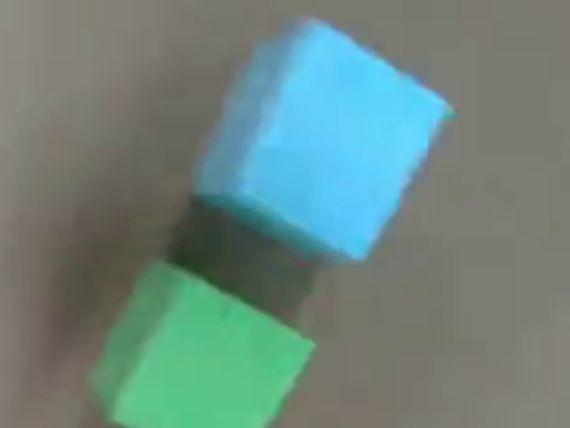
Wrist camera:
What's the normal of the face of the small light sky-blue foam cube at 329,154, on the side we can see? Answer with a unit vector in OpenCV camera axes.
x=0.38, y=0.04, z=-0.92
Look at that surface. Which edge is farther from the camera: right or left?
right
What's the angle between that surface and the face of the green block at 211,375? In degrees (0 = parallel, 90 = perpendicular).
1 degree
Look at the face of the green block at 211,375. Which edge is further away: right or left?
right
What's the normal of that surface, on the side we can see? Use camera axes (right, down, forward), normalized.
x=0.39, y=0.02, z=-0.92
